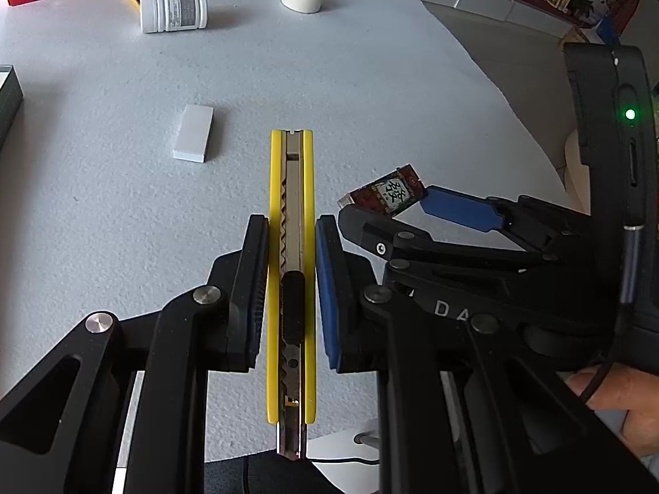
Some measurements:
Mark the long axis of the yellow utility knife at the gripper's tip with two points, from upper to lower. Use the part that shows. <292, 129> and <292, 459>
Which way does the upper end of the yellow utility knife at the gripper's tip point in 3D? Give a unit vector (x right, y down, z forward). (-0.04, -0.98, 0.20)
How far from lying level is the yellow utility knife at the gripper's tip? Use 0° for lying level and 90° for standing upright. 11°.
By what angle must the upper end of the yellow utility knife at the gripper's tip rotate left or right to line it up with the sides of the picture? 0°.
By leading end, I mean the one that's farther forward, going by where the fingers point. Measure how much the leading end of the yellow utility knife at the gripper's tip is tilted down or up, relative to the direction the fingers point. 45° up.
